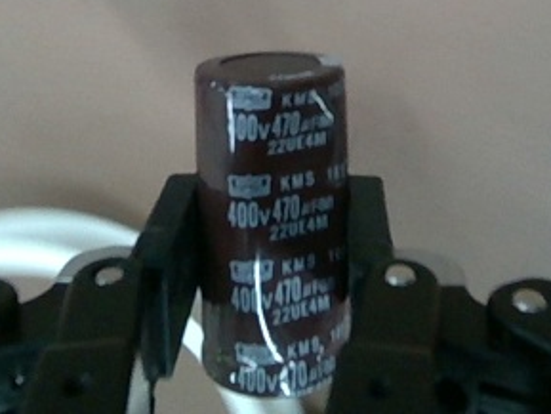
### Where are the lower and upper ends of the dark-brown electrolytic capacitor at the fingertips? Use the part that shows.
column 275, row 397 and column 266, row 52

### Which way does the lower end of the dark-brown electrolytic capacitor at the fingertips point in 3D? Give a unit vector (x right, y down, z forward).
(0.03, 0.92, 0.38)

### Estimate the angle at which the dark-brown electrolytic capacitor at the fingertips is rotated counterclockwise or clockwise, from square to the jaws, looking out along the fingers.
0 degrees

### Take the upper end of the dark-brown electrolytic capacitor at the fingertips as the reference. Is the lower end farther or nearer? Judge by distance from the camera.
Farther

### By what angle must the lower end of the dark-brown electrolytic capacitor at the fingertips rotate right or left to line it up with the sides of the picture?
Turn it left by 1 degree

